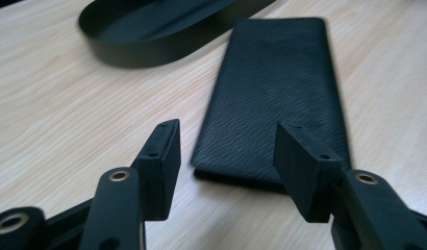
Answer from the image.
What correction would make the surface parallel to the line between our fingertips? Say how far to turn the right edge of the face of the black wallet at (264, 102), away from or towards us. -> turn it 5 degrees away from us
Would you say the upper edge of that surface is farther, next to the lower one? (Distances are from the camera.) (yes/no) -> yes
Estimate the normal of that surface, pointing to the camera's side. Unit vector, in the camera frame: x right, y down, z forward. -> (-0.06, -0.61, -0.79)
